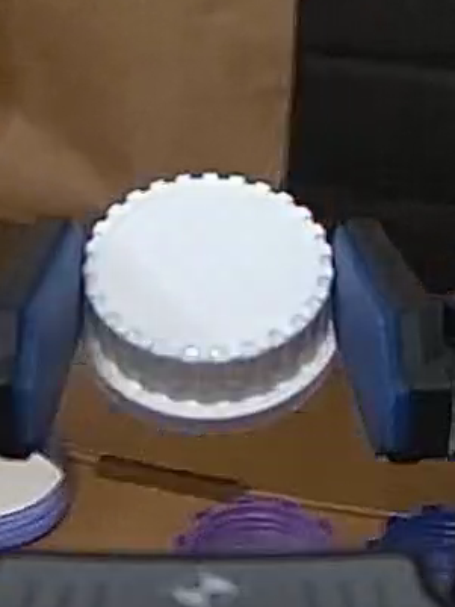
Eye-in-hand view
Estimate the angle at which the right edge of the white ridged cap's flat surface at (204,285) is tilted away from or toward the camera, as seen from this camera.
Toward by 3 degrees.
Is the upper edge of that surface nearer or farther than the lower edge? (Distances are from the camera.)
Farther.
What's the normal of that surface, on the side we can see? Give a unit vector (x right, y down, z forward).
x=-0.02, y=-0.61, z=-0.79
